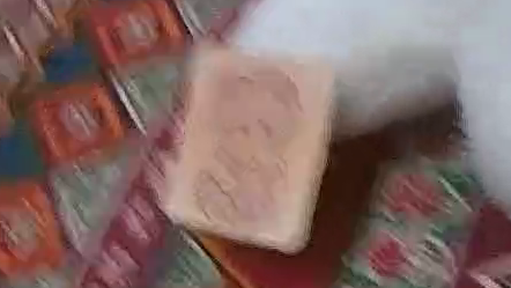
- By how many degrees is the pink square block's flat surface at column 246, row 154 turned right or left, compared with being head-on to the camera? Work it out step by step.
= Normal (right, down, forward): [-0.52, -0.16, -0.84]
Result: 33 degrees left.
